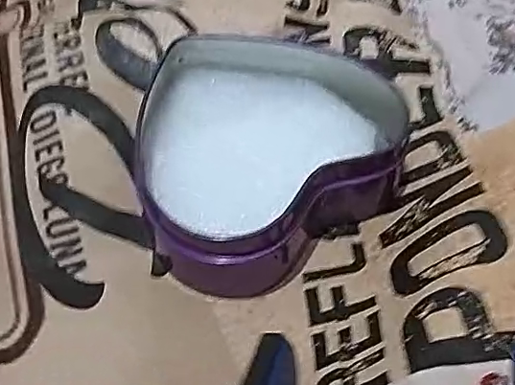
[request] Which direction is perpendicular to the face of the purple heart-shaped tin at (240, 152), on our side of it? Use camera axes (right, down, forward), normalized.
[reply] x=-0.01, y=-0.65, z=-0.76
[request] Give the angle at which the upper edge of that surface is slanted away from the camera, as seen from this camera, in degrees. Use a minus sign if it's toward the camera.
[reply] 44
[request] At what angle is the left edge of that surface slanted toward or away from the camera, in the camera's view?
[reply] 2 degrees away
